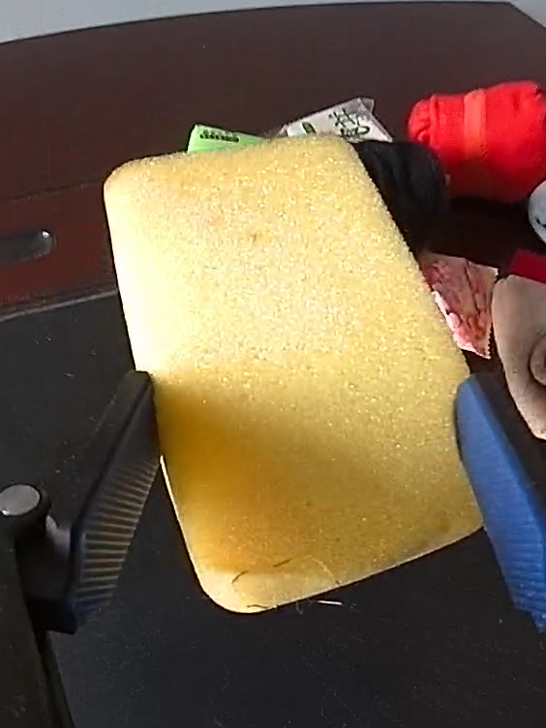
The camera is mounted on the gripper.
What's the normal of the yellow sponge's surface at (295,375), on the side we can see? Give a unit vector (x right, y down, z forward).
(0.08, -0.29, -0.95)

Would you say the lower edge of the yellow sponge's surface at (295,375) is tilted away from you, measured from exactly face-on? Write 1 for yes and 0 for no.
0

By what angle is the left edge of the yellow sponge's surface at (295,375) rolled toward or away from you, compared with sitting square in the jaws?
toward me by 7 degrees

